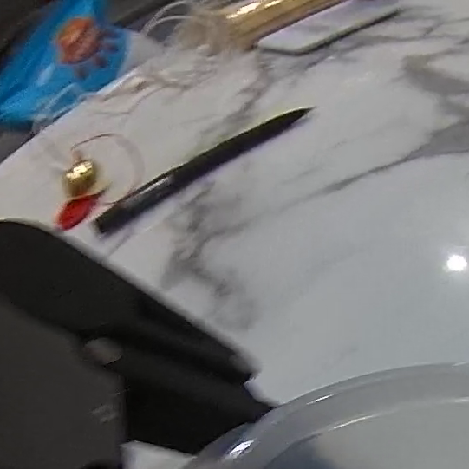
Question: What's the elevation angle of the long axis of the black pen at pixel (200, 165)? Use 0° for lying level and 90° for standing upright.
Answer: 3°

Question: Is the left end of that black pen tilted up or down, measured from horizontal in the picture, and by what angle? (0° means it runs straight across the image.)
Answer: 29° down

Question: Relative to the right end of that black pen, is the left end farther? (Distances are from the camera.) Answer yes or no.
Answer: No

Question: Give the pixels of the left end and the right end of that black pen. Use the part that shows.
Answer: (96, 229) and (309, 110)

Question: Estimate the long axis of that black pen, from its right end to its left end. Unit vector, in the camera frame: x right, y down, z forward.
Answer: (-0.84, 0.49, -0.22)

